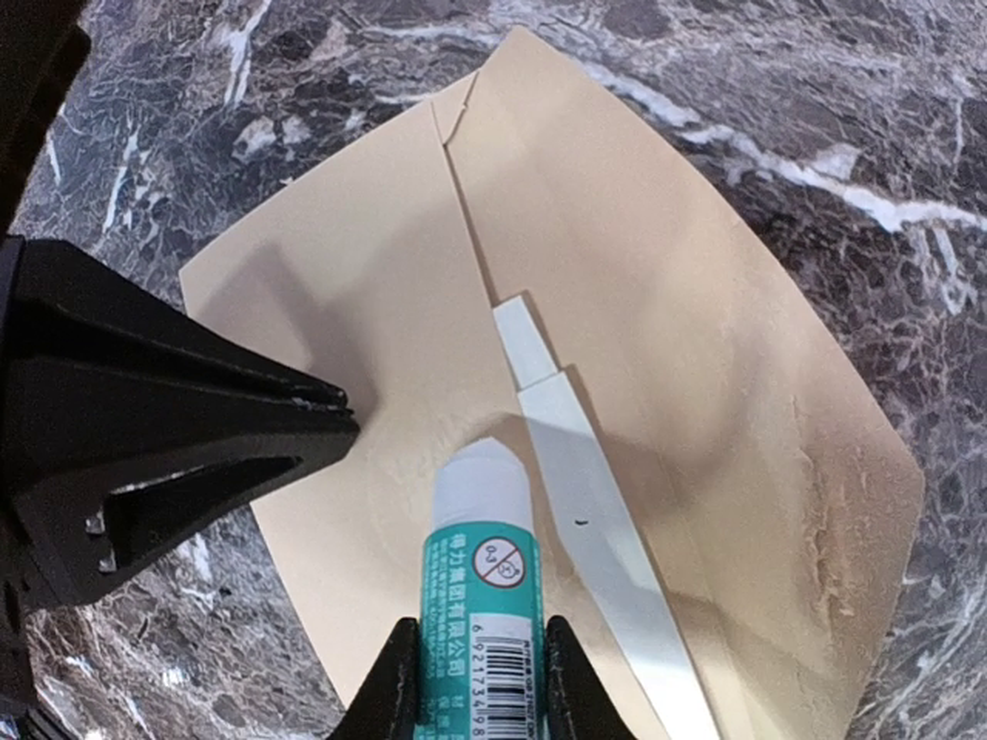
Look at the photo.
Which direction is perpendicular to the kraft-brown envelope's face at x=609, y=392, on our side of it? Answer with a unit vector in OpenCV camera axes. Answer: x=-0.25, y=0.03, z=-0.97
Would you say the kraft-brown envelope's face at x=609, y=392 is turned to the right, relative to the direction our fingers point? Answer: No.
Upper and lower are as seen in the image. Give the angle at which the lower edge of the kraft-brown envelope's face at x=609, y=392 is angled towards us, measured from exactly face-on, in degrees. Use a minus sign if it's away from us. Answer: -4
